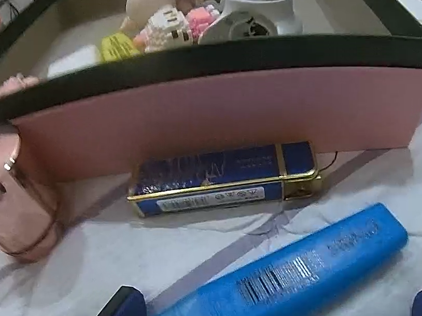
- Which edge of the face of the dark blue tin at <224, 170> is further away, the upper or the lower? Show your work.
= Normal (right, down, forward): (-0.20, -0.63, -0.75)
Result: upper
